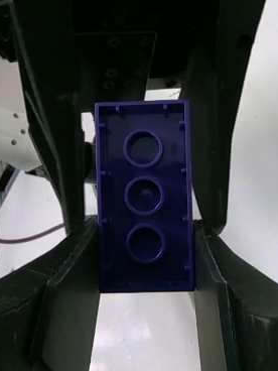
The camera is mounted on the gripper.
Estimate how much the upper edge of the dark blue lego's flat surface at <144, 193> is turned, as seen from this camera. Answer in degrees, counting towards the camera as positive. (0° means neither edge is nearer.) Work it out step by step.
Normal (right, down, forward): (-0.09, -0.06, -0.99)
Result: -2
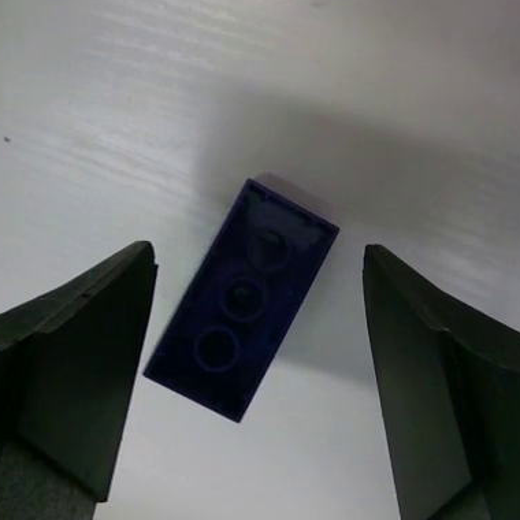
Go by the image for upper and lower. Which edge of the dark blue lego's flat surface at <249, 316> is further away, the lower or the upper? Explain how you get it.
Normal (right, down, forward): (-0.04, 0.22, -0.97)
Result: lower
